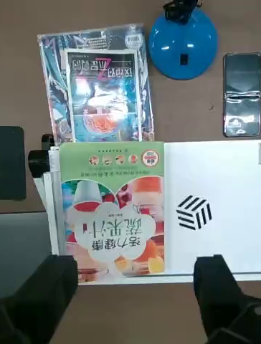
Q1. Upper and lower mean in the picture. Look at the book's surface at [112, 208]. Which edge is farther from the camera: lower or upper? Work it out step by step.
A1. Normal (right, down, forward): x=0.14, y=0.17, z=-0.97
Result: Lower

